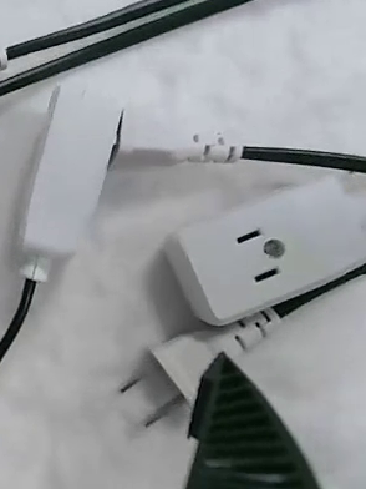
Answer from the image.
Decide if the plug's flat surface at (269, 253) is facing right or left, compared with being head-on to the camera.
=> Right.
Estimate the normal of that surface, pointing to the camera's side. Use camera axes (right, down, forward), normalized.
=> (0.22, -0.09, -0.97)
